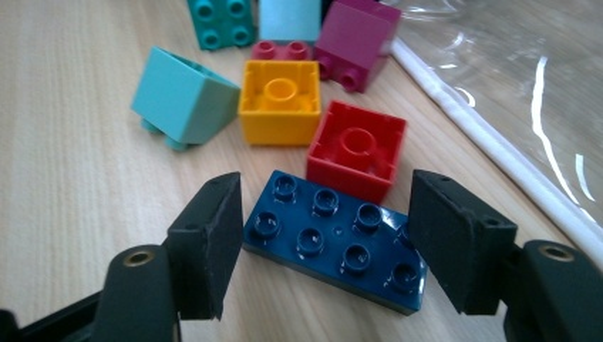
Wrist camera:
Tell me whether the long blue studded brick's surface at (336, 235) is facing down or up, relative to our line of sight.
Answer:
up
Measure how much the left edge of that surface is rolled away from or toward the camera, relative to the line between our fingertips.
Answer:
1° toward the camera
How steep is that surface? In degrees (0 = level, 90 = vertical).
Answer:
1°
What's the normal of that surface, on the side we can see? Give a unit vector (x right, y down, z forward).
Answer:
x=0.03, y=-0.53, z=-0.85
